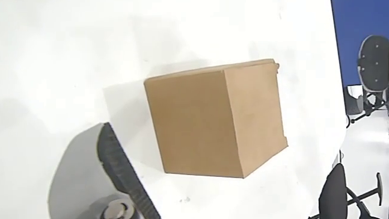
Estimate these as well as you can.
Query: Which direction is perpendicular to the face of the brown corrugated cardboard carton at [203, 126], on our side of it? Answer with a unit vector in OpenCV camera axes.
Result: (-0.59, 0.23, -0.78)
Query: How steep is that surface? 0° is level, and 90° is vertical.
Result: 85 degrees
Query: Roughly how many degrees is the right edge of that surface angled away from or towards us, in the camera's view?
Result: 36 degrees towards
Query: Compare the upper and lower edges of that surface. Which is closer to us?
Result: upper
